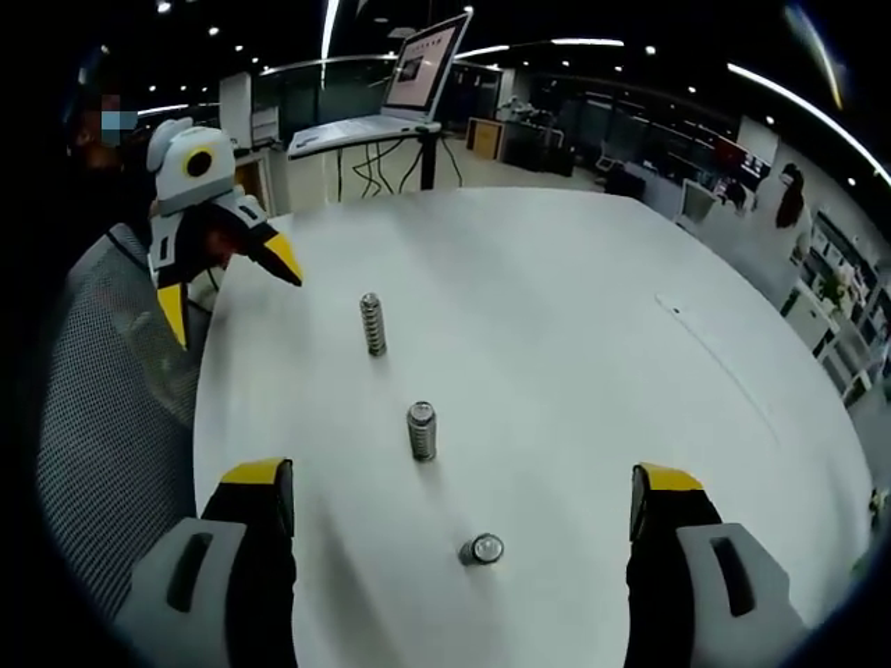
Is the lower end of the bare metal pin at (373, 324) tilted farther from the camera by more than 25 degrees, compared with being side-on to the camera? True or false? true
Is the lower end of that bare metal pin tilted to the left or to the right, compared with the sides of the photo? right
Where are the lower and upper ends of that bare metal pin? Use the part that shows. (378, 355) and (368, 293)
